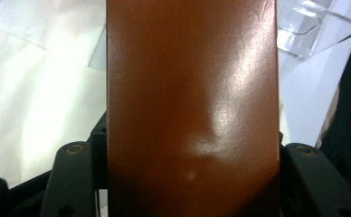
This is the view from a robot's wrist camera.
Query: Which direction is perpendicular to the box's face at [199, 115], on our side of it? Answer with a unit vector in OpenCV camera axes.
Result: [0.05, 0.01, -1.00]
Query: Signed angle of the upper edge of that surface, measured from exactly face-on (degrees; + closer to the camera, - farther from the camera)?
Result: 3
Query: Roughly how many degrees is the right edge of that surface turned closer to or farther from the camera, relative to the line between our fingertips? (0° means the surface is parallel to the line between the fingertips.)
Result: 2° closer to the camera
